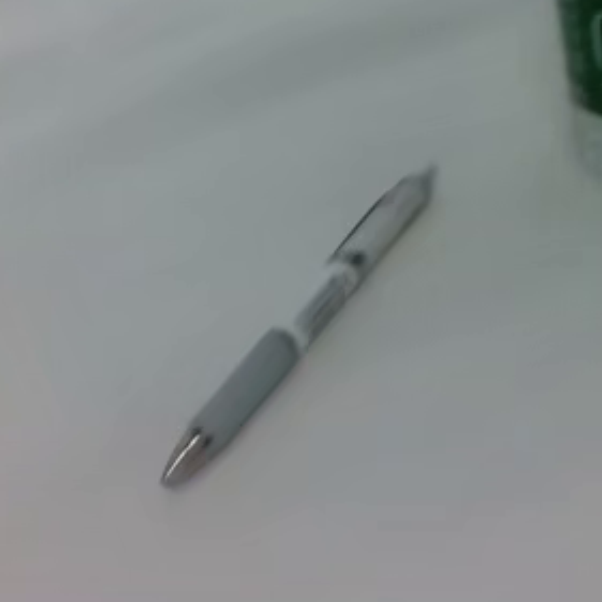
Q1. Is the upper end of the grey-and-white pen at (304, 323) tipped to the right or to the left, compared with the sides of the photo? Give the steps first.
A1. Ends: upper (433, 167); lower (168, 488)
Result: Right.

